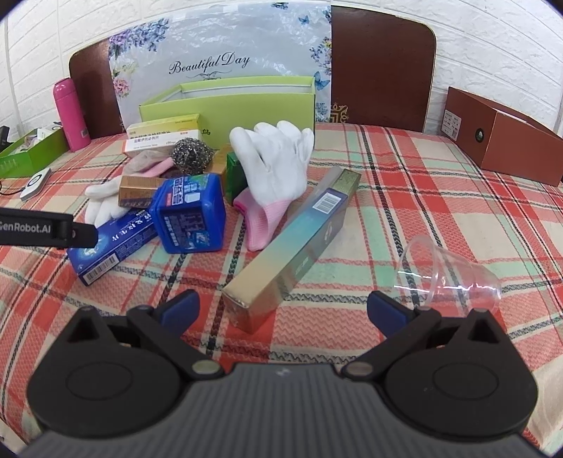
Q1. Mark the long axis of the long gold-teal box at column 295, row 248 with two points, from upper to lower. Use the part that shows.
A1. column 356, row 171 and column 232, row 323

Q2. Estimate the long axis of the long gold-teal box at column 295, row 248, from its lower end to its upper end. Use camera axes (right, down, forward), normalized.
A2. (0.53, -0.57, 0.63)

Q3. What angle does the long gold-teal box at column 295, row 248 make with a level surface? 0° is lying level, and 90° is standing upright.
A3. 1 degree

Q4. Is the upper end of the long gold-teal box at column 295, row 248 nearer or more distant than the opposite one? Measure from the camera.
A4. more distant

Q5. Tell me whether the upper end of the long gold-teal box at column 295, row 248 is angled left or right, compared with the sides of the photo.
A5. right

